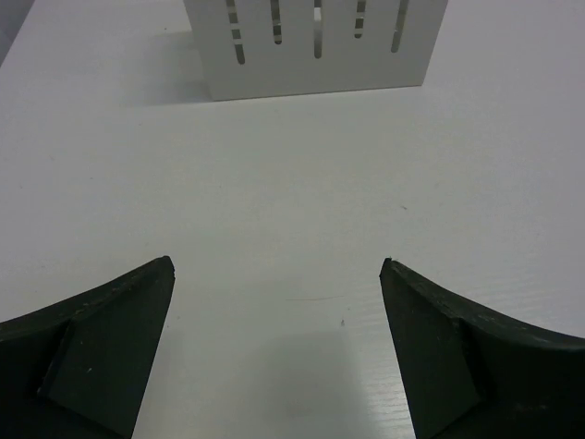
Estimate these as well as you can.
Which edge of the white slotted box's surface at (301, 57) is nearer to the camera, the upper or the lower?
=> The upper edge
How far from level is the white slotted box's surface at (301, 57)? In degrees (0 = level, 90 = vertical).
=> 89 degrees
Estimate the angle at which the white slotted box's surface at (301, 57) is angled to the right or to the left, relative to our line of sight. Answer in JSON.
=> {"direction": "right", "degrees": 5}
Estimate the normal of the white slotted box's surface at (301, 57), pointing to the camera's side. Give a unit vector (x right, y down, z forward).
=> (0.05, 0.85, -0.53)
